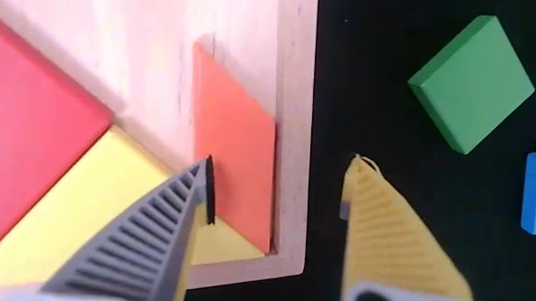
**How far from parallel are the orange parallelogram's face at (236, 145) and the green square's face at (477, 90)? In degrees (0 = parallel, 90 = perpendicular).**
2°.

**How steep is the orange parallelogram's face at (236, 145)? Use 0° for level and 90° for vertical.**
2°.

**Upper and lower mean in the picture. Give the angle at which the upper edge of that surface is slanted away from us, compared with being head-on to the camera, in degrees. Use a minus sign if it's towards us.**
-18

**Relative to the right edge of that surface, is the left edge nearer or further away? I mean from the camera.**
Nearer.

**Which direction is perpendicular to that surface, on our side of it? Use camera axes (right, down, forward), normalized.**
(0.25, 0.32, -0.92)

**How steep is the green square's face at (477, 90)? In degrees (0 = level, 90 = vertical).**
1°.

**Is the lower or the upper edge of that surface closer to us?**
Upper.

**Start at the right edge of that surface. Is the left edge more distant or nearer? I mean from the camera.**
Nearer.

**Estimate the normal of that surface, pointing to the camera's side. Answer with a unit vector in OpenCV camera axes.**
(0.29, 0.32, -0.90)

